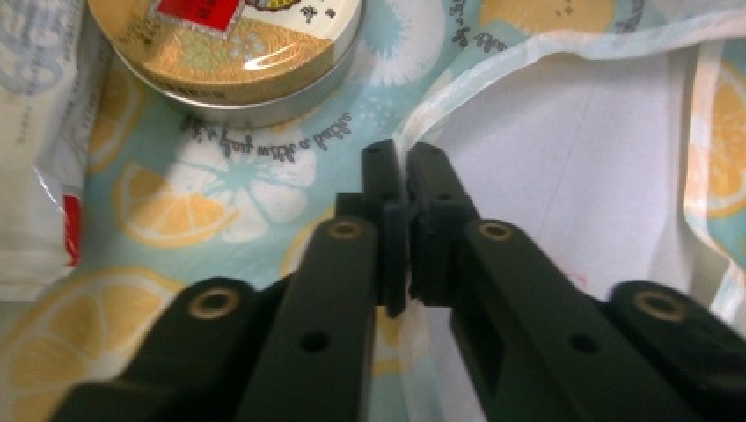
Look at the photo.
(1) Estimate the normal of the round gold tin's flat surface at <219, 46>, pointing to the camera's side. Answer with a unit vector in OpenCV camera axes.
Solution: x=0.08, y=-0.23, z=-0.97
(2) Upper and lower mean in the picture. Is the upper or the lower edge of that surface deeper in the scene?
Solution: upper
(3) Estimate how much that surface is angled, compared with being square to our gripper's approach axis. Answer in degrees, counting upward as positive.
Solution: 31
